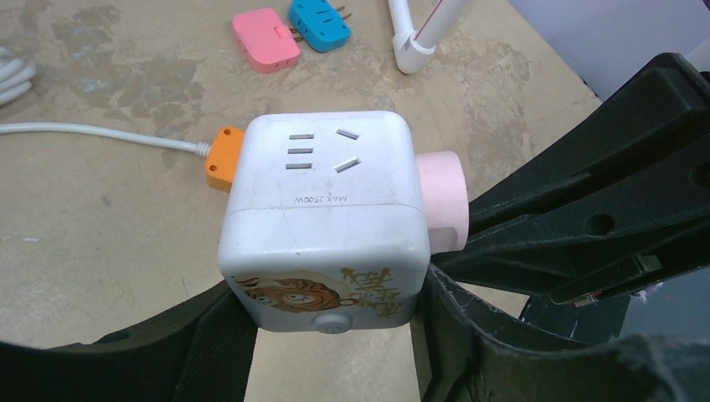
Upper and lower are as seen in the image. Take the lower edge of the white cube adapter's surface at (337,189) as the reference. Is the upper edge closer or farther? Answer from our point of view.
Farther
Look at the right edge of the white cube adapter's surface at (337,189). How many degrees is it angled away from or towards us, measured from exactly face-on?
4° towards
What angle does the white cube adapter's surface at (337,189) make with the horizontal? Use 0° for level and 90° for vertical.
26°
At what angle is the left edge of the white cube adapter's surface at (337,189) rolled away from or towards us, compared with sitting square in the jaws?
1° away
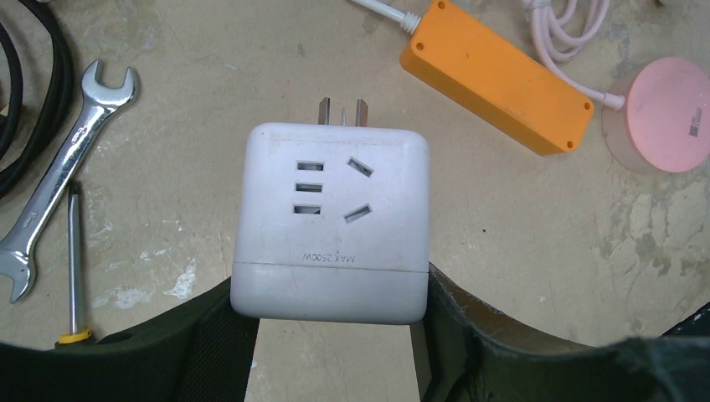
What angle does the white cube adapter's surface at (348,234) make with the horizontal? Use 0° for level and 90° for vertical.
15°
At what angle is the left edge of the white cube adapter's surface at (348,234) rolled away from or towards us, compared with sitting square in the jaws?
1° towards
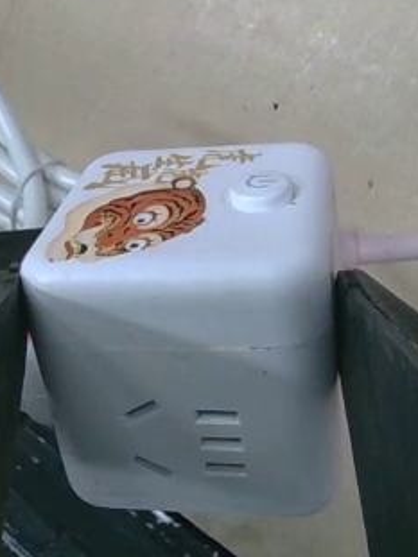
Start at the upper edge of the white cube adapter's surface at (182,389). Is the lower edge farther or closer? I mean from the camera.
Farther
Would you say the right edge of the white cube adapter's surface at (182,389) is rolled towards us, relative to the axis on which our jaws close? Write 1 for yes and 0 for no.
1
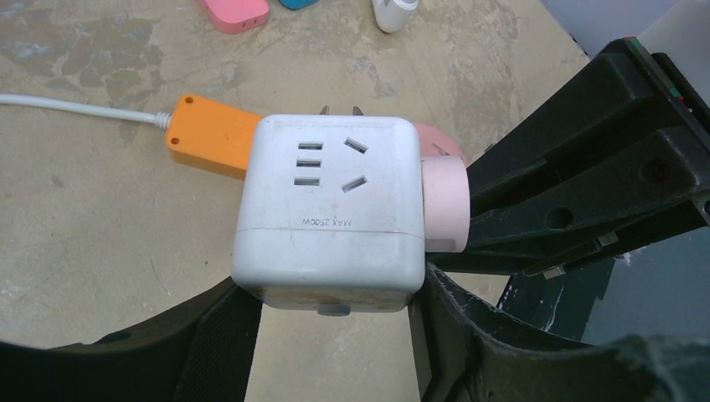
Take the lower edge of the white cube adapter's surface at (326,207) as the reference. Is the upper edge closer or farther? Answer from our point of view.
Farther
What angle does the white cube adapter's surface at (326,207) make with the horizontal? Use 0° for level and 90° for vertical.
21°
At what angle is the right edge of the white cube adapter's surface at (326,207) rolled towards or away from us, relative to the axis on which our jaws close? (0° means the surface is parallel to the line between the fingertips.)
1° away
